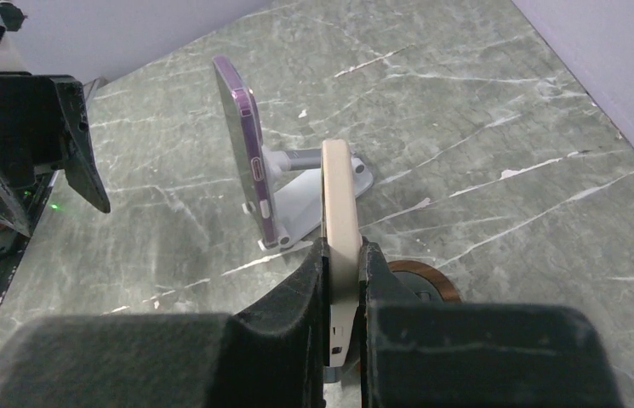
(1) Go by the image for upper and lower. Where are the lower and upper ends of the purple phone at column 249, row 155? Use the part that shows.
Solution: column 270, row 247 and column 227, row 55
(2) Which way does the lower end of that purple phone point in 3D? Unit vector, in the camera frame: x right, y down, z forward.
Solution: (0.07, 0.76, 0.64)
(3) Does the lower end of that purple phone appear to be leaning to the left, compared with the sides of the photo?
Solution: No.
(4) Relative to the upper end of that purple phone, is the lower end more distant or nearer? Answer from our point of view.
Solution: More distant.
